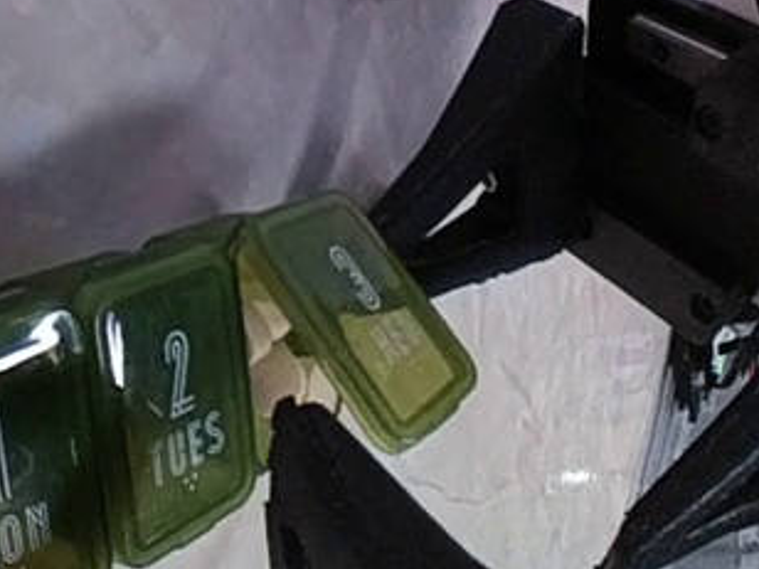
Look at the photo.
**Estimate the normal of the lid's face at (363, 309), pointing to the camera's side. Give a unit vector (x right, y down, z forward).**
(0.61, -0.49, -0.63)

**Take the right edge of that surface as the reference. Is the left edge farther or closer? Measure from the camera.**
closer

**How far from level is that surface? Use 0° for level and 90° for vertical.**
31°

